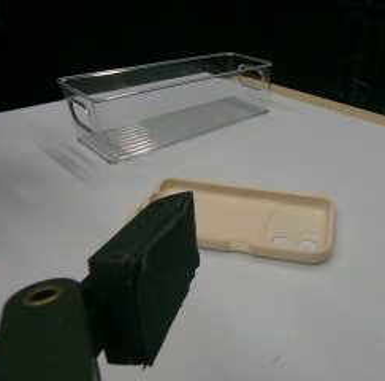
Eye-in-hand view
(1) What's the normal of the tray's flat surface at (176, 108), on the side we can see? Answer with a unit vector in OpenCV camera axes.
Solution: (0.57, 0.44, -0.70)
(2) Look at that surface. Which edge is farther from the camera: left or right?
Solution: the right edge
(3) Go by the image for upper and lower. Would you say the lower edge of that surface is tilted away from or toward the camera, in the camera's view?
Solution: away from the camera
